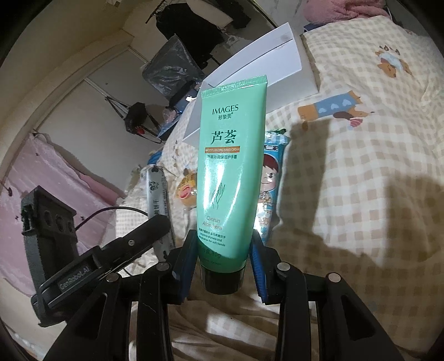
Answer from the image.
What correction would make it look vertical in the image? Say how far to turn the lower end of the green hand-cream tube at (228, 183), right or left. turn it right by 3 deg
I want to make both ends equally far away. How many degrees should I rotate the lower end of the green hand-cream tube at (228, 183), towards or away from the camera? turn it towards the camera by 5 deg
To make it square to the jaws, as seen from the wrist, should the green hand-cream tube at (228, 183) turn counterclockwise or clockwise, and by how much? turn it counterclockwise by 3 deg
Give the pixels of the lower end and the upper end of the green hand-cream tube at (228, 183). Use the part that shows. (221, 294) and (234, 72)
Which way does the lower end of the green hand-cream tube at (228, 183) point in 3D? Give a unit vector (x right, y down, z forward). x=-0.06, y=1.00, z=0.05
